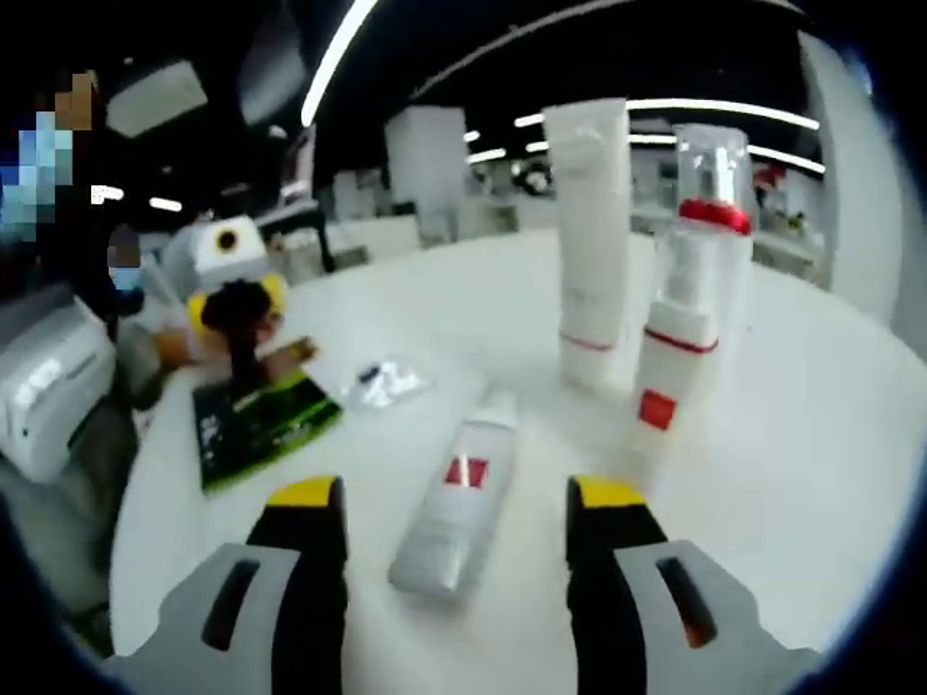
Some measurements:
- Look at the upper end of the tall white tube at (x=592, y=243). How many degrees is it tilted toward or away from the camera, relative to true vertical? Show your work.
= Ends: upper (x=581, y=97); lower (x=582, y=390)
Axis, lower to upper (right, down, forward): (-0.08, -0.91, -0.42)
Up: (-0.10, -0.88, -0.47)
Result: Away by 4°.
